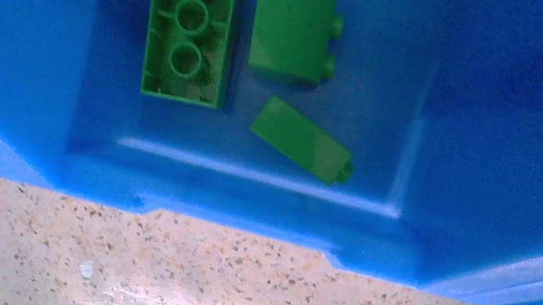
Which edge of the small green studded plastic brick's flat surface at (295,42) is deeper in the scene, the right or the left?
The right edge.

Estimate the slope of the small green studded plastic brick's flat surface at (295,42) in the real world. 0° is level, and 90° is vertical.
18°.

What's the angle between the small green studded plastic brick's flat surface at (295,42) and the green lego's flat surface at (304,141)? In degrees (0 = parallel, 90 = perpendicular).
24°.

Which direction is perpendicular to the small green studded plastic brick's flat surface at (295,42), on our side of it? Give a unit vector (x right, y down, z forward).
(0.27, 0.13, -0.95)

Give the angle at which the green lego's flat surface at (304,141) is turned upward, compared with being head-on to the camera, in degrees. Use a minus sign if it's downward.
4

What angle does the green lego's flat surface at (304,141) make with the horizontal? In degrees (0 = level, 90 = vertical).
7°.

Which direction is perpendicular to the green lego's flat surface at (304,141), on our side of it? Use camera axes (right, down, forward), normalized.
(-0.11, -0.04, -0.99)

